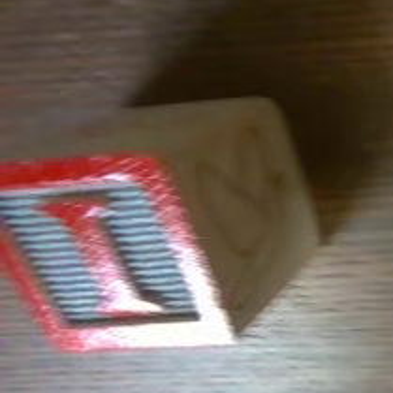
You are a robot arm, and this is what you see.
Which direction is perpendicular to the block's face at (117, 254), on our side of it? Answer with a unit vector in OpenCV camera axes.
(-0.54, 0.38, -0.76)
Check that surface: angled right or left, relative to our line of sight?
left
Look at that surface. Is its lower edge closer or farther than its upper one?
farther
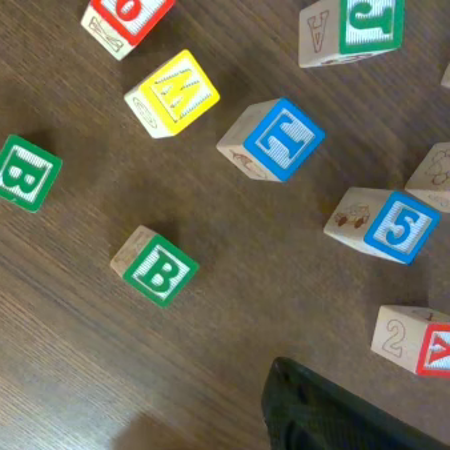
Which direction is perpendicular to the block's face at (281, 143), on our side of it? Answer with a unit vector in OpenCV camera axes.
(0.42, 0.13, -0.90)
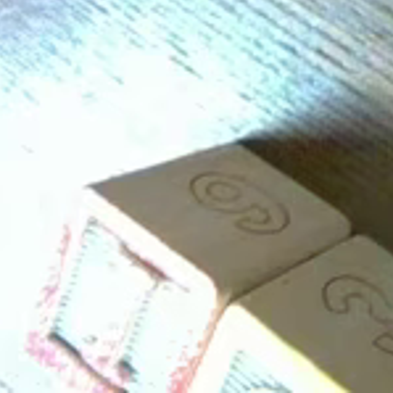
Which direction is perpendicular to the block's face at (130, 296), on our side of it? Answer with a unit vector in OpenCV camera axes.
(-0.69, 0.21, -0.69)
